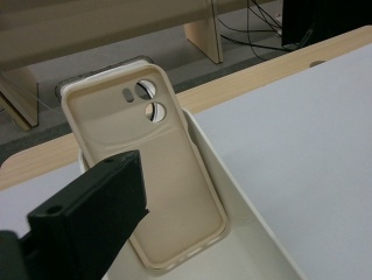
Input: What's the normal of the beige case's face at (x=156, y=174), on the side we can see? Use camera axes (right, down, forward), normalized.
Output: [0.12, 0.04, -0.99]
